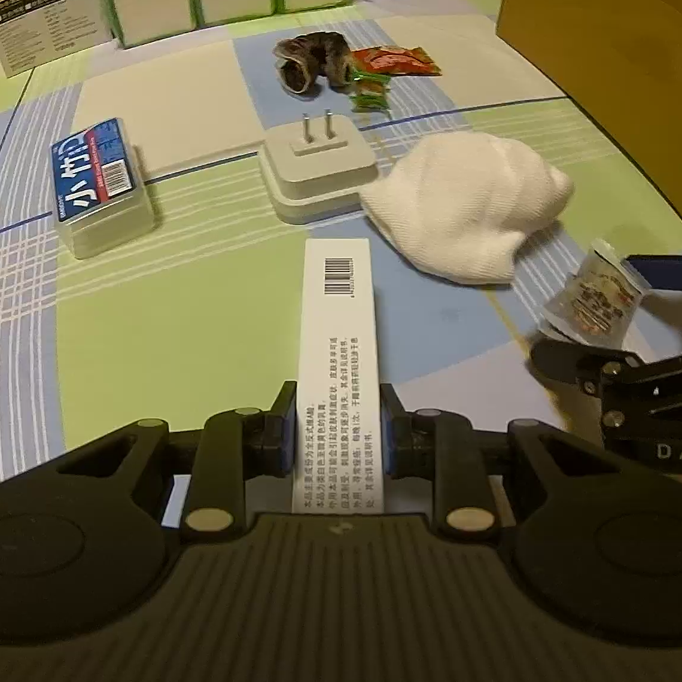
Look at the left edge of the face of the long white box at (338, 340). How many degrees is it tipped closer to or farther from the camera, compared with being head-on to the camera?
0 deg

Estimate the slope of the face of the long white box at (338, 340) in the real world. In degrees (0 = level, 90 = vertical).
5 deg

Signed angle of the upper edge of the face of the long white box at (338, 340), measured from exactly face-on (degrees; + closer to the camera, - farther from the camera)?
-30

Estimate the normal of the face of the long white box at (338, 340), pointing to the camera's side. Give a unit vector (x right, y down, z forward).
[0.00, -0.50, -0.86]

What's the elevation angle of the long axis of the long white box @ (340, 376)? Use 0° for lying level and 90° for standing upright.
3 deg

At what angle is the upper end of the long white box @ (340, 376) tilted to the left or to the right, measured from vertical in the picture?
to the left by 1 deg

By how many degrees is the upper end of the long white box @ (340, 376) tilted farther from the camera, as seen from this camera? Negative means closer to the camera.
27

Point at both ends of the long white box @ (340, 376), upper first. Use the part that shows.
(338, 238) and (341, 514)

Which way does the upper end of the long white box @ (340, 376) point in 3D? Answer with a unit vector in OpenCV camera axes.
[-0.01, -0.87, 0.48]

